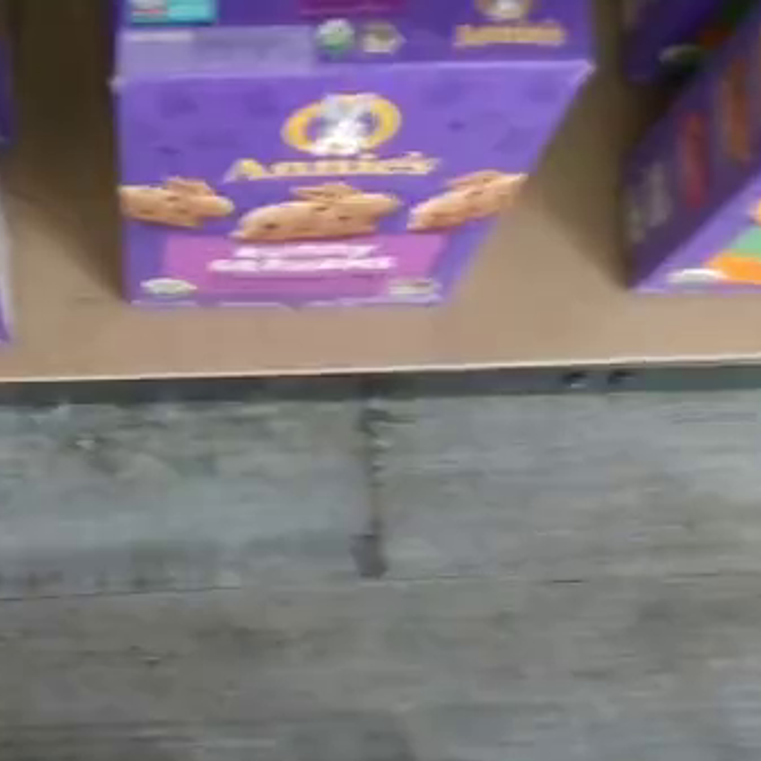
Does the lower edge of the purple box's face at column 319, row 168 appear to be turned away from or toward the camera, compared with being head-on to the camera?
away
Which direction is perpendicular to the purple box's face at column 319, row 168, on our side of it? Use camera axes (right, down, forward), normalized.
[0.06, 0.96, -0.29]
